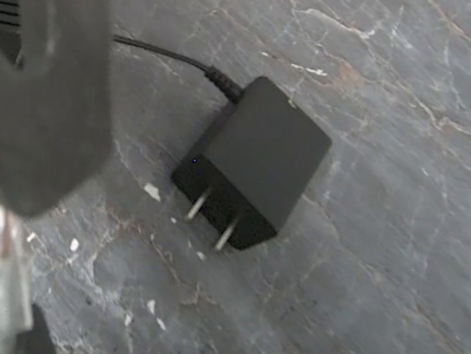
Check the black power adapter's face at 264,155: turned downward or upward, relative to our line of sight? upward
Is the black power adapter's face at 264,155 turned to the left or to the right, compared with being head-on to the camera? to the right
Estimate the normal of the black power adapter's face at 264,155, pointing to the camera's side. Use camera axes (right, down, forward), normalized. [0.55, -0.34, -0.77]
